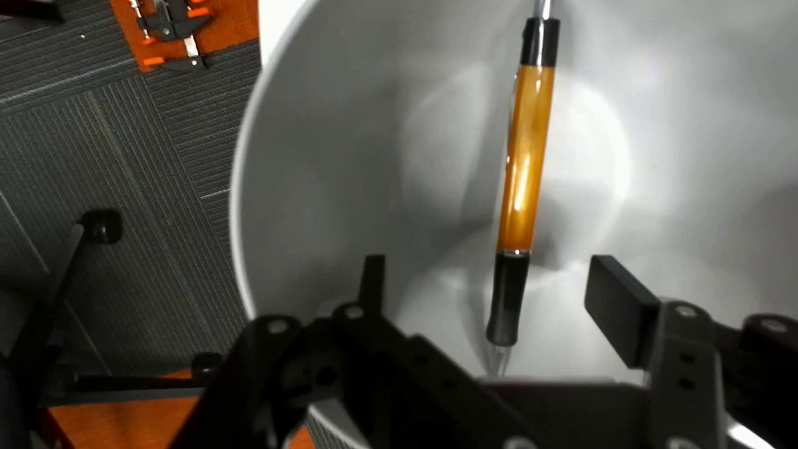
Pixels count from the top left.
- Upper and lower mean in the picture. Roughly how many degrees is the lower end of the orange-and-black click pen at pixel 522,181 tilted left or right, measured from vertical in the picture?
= 7° left.
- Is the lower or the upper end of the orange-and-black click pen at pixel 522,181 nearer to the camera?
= The upper end.
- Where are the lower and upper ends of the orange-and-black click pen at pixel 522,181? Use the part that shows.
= 500,346 and 546,0
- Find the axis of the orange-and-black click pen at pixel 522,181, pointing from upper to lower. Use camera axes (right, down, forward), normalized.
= x=-0.05, y=0.95, z=0.30
